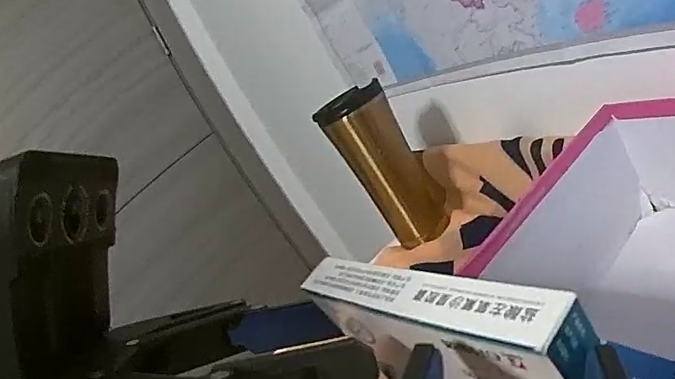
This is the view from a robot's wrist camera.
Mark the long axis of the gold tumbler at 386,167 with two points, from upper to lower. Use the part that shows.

344,91 and 430,242

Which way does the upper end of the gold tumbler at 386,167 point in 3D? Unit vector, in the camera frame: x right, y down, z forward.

x=-0.51, y=-0.80, z=-0.32

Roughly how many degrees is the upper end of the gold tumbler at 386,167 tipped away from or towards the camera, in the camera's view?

Towards the camera by 20 deg.

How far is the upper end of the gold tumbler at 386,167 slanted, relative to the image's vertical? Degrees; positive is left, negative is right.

30

